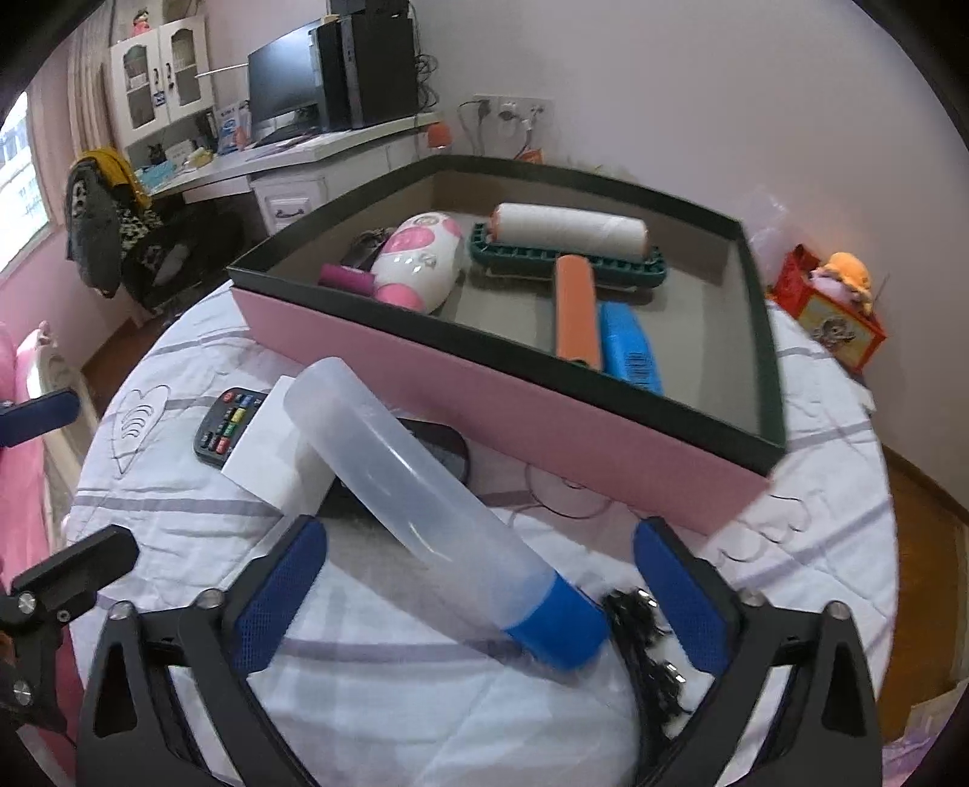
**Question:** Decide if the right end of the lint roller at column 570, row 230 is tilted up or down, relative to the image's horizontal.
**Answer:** down

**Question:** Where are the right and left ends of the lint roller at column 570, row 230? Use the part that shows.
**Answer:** column 649, row 245 and column 490, row 222

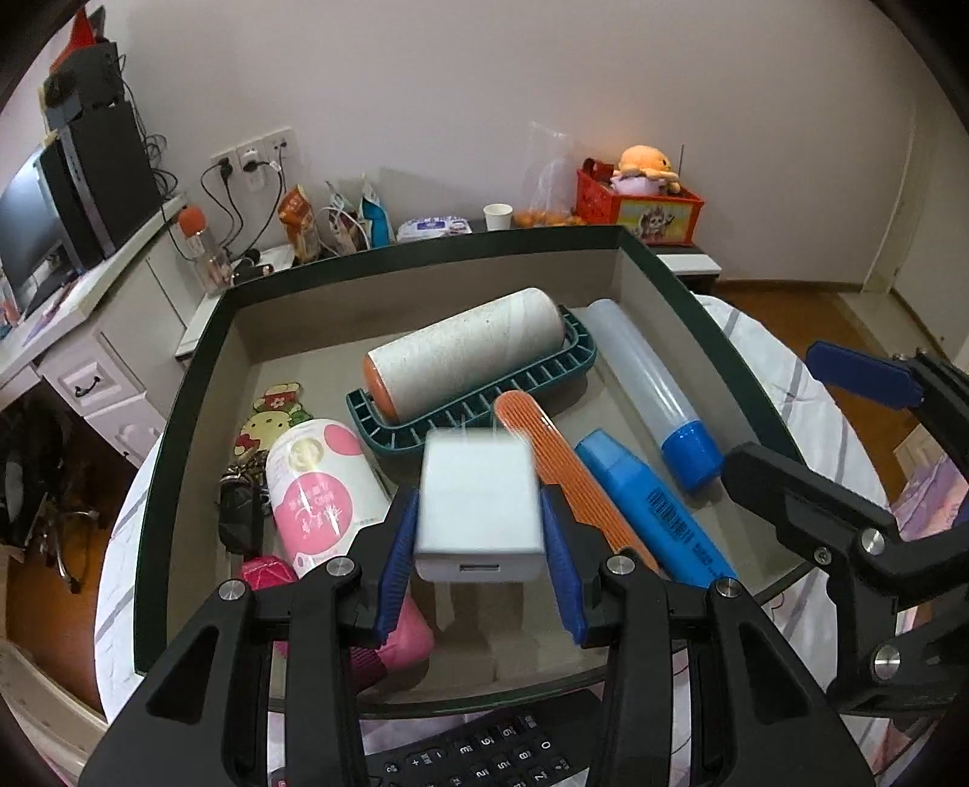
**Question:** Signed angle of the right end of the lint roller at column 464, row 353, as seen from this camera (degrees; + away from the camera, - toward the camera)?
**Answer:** 19

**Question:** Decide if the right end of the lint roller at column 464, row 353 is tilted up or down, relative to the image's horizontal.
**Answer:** up

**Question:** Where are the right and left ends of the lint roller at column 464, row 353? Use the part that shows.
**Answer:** column 557, row 309 and column 372, row 399

